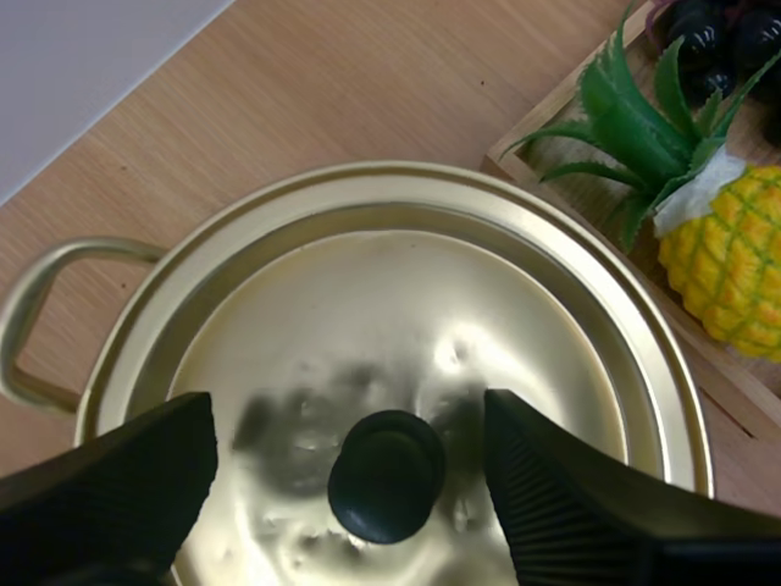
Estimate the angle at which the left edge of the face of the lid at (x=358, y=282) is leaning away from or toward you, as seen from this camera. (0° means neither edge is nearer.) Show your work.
Normal (right, down, forward): (-0.04, -0.19, -0.98)
Result: 6 deg away from me
